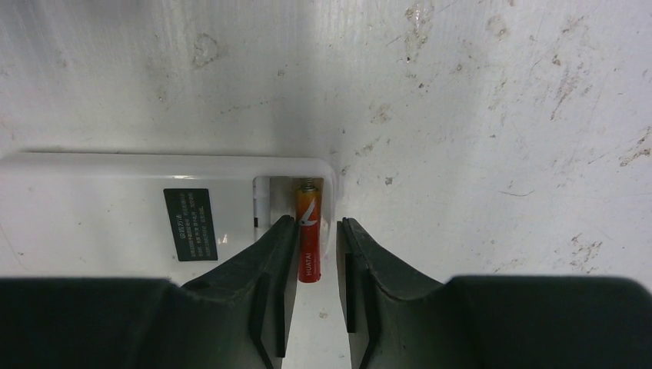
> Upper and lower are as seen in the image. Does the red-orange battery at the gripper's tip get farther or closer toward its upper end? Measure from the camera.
closer
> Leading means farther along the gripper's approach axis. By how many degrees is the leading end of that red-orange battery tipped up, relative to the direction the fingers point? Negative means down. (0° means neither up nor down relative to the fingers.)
52
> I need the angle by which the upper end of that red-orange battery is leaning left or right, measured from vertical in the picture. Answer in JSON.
{"direction": "left", "degrees": 1}
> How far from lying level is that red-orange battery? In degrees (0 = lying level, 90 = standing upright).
17°
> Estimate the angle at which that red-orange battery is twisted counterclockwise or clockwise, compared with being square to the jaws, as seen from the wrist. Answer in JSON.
{"direction": "counterclockwise", "degrees": 1}
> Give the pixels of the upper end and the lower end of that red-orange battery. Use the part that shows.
x=308, y=179 and x=310, y=282
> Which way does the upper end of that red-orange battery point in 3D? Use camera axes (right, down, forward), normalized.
(-0.01, -0.98, -0.21)
